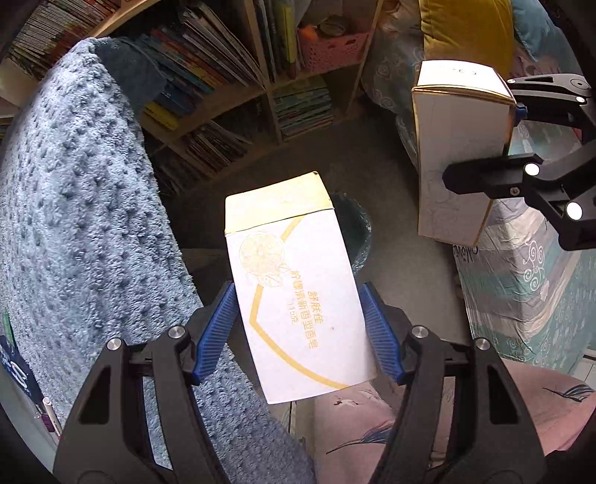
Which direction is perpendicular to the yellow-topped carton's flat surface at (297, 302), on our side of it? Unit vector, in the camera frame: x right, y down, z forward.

x=-0.04, y=-0.22, z=-0.97

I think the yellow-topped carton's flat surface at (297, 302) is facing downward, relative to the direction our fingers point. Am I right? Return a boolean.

False

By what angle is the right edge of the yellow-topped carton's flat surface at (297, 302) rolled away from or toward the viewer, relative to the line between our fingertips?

3 deg toward

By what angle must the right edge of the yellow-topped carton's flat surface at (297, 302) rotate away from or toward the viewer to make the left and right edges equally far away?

Turn it 2 deg away from the viewer

